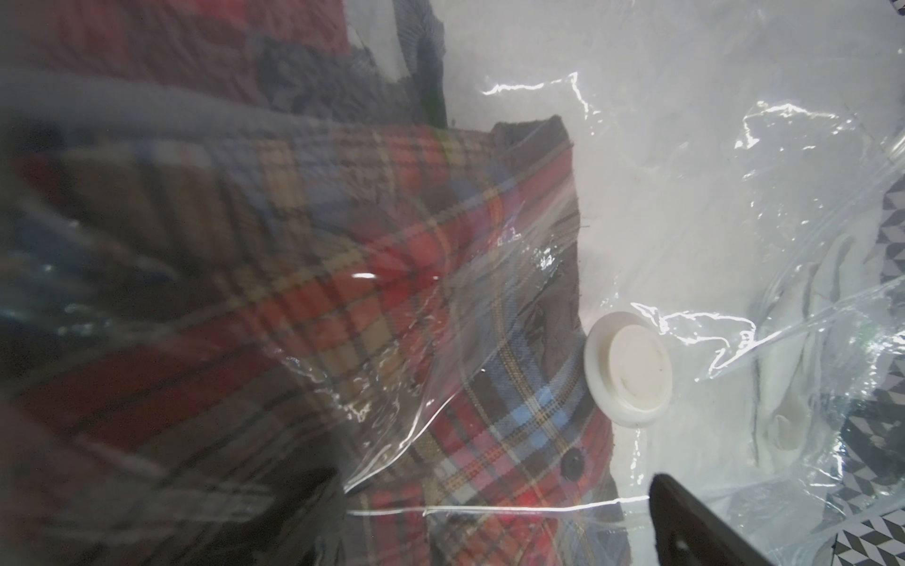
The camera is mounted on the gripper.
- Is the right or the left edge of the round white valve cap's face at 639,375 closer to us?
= left
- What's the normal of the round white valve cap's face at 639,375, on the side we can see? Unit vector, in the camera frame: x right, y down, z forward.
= [0.40, -0.16, -0.90]
